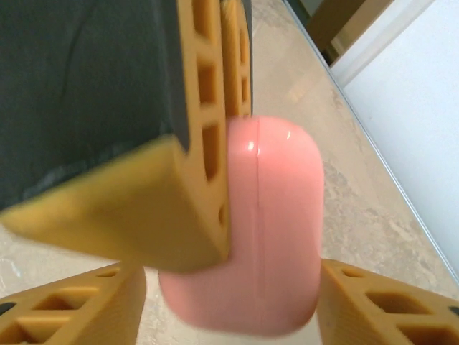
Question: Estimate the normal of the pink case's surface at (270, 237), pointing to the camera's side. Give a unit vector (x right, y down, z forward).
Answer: (0.15, 0.18, -0.97)

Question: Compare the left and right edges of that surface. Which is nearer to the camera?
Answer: The left edge

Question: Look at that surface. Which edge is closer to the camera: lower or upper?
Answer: The upper edge

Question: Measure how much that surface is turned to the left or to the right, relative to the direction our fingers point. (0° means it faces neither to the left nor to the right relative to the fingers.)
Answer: 10° to the right

